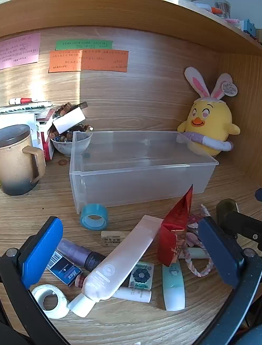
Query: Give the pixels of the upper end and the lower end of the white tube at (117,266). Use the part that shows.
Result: (158,216) and (72,311)
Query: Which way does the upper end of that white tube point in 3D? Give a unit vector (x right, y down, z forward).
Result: x=0.61, y=-0.58, z=0.55
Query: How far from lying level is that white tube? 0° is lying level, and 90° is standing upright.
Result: 13°
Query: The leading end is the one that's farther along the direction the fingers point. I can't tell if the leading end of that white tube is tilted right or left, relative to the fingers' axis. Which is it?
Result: right
